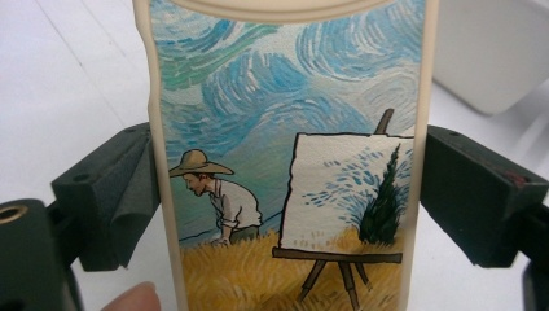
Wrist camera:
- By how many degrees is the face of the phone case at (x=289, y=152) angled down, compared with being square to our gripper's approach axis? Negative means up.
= -4
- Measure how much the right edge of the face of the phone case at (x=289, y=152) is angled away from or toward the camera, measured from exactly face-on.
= 6° away from the camera
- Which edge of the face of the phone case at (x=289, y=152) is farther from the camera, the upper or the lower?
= the lower edge
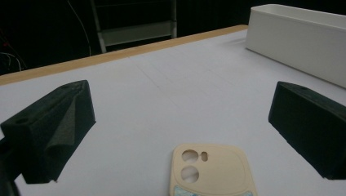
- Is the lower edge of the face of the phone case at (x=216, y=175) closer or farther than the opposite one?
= closer
